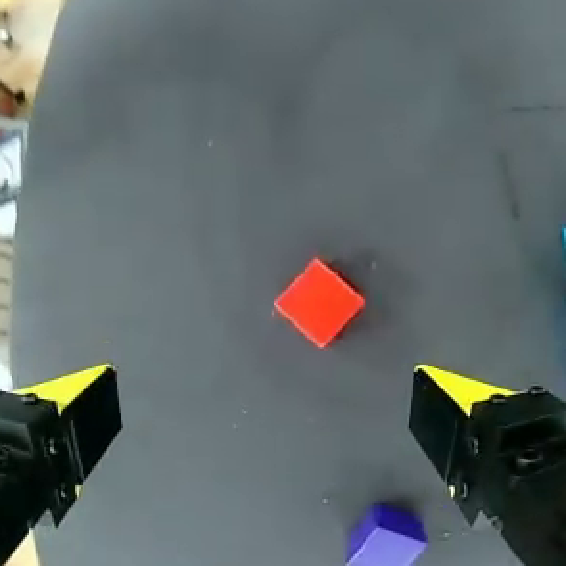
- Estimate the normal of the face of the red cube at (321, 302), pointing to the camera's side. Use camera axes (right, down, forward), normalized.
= x=-0.17, y=-0.07, z=-0.98
